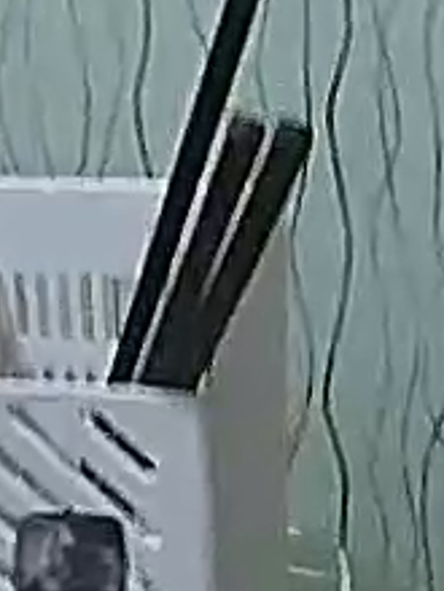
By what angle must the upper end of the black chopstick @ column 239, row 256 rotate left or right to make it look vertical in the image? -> turn it 27 deg left
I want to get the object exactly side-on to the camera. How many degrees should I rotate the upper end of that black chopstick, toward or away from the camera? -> turn it 52 deg away from the camera
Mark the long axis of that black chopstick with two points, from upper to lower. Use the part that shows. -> column 307, row 123 and column 170, row 389
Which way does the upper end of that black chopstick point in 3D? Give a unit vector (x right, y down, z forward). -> x=0.28, y=-0.54, z=-0.80
